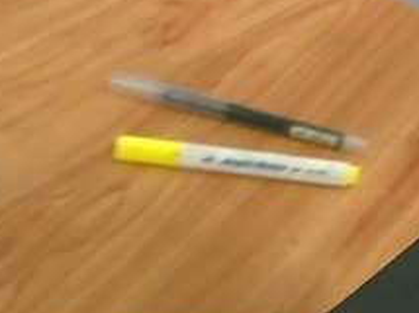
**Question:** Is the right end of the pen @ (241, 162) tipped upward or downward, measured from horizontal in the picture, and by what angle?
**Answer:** 7° down

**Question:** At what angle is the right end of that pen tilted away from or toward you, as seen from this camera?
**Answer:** 8° away

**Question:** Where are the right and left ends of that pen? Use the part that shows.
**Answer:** (359, 176) and (114, 146)

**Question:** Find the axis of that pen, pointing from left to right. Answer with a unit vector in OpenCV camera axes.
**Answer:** x=0.98, y=0.14, z=0.10

